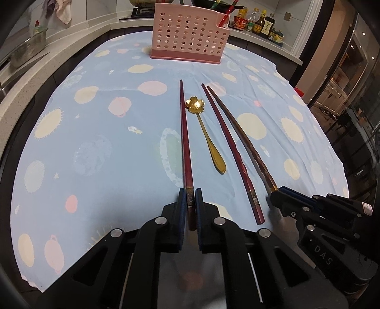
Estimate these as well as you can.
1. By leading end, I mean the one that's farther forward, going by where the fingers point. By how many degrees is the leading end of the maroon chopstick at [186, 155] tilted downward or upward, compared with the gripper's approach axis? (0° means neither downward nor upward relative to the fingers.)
41 degrees upward
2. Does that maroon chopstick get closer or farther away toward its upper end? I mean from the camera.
farther away
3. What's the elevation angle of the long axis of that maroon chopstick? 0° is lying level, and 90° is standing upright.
3 degrees
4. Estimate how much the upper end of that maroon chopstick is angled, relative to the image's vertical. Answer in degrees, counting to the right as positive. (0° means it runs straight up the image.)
-4
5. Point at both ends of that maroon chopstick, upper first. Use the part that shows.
[180, 79] and [192, 230]
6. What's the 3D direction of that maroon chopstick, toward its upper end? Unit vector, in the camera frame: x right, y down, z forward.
[-0.08, -0.83, 0.55]
